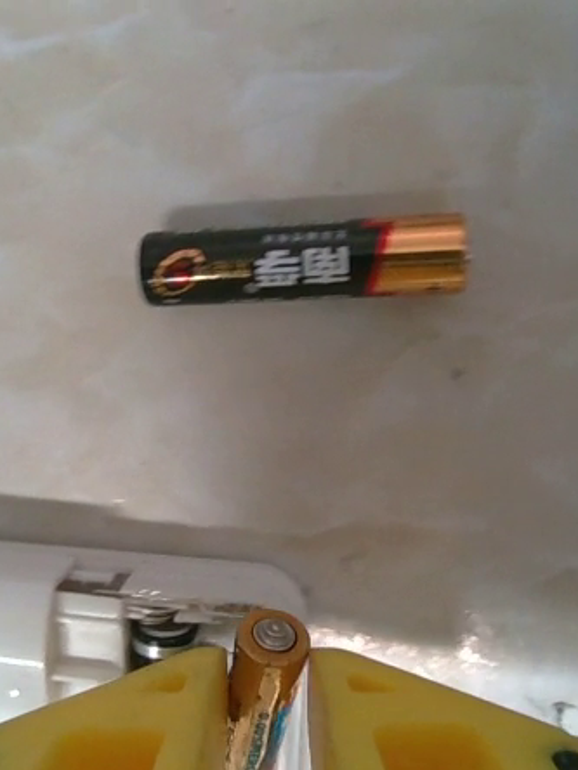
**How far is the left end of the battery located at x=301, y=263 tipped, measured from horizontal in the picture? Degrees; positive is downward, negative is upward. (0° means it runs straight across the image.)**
4

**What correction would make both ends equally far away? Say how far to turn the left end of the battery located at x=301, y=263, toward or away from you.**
turn it toward me by 4 degrees

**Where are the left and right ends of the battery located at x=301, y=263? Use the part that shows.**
x=140, y=275 and x=467, y=252

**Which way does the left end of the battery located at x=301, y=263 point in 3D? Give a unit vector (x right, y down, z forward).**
[-0.99, 0.05, 0.10]

